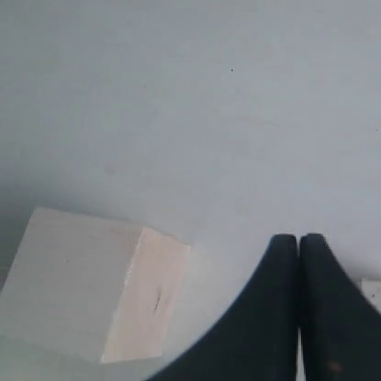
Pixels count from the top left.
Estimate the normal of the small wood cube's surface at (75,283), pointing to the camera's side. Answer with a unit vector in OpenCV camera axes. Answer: x=-0.38, y=-0.27, z=-0.89
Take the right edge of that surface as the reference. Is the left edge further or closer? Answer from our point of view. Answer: Further.
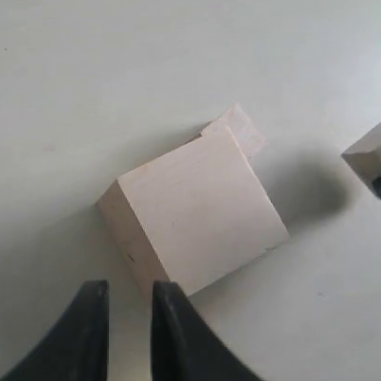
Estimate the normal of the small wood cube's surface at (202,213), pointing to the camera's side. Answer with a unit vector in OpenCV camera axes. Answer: x=0.32, y=-0.22, z=-0.92
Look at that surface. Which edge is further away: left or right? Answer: The right edge.
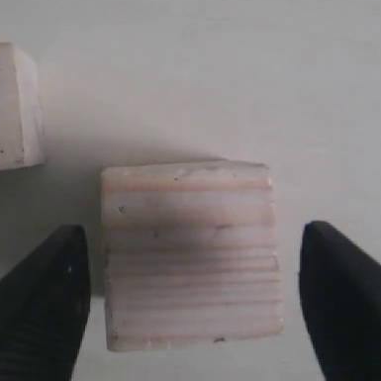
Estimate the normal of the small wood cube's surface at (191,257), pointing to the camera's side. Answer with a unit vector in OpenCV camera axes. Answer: x=0.11, y=0.02, z=-0.99
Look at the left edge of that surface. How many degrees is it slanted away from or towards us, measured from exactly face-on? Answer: 6 degrees towards us.
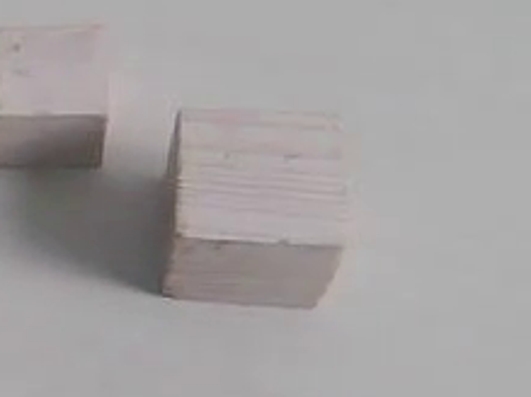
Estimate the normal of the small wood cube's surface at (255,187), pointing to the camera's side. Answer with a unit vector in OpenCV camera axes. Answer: x=0.13, y=-0.47, z=-0.87
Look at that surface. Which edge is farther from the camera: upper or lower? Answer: The upper edge.
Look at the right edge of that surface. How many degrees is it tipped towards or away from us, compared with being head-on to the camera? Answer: 8 degrees away from us.
